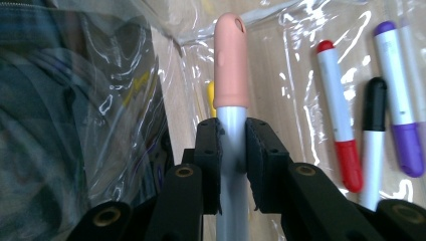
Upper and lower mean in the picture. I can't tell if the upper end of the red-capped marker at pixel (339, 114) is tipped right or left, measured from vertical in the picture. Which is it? Left.
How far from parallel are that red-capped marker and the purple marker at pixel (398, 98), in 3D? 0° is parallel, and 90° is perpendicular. 1 degree.
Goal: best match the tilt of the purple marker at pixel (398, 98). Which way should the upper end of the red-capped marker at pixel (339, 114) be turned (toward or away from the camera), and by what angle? Turn it 1 degree away from the camera.
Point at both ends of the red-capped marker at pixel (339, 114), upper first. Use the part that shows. (323, 41) and (355, 192)
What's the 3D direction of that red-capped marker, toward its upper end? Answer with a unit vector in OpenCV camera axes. [-0.20, -0.98, 0.02]
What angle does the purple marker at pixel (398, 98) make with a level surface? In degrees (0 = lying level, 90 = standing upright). 2 degrees.
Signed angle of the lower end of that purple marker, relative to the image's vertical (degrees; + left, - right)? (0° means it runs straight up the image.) -12
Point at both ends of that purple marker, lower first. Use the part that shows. (415, 177) and (382, 22)
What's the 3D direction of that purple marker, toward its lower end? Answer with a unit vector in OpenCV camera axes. [0.18, 0.98, -0.03]
